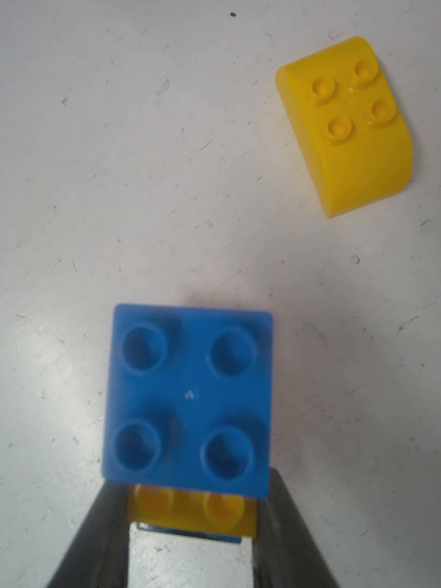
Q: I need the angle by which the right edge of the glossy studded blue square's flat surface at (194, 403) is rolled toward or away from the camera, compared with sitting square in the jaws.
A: toward by 4°
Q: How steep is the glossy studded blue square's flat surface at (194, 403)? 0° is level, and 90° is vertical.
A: 6°
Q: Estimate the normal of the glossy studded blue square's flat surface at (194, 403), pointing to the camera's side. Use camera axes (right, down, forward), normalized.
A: x=0.09, y=-0.17, z=-0.98
